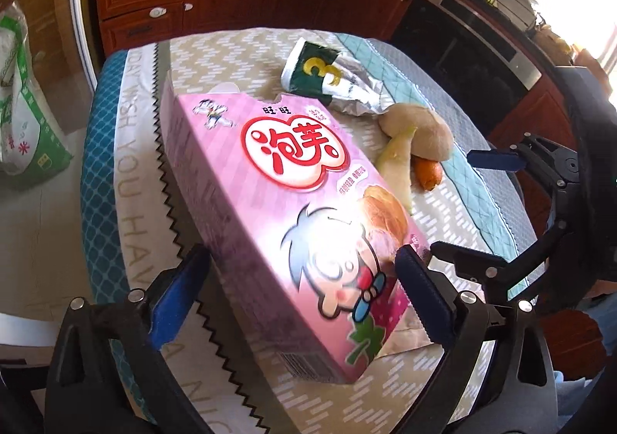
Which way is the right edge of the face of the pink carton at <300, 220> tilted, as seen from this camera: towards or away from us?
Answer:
away from us
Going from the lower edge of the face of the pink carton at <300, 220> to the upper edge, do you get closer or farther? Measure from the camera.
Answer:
farther
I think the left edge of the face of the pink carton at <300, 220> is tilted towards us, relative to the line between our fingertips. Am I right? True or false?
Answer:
true
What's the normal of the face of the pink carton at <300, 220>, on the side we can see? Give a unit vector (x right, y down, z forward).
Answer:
(0.50, -0.44, -0.75)
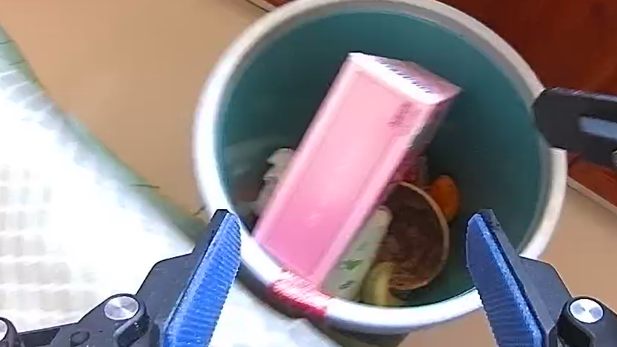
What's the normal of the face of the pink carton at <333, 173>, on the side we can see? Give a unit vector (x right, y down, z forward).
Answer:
(-0.33, 0.24, -0.91)
